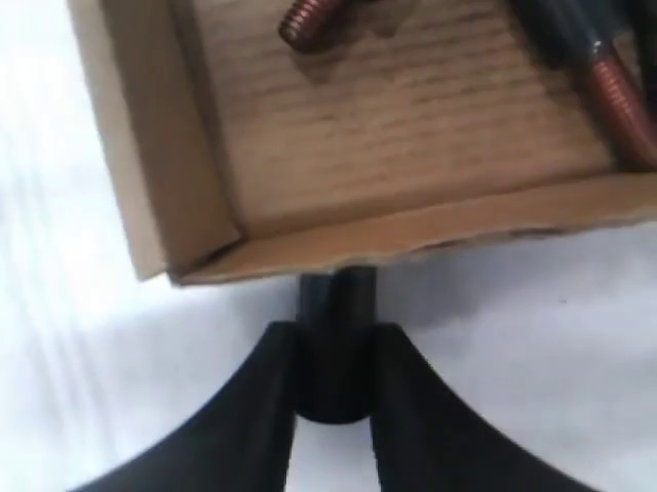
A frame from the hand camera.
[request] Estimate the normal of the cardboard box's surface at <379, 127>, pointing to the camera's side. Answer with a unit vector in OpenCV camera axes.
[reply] [0.01, 0.13, -0.99]
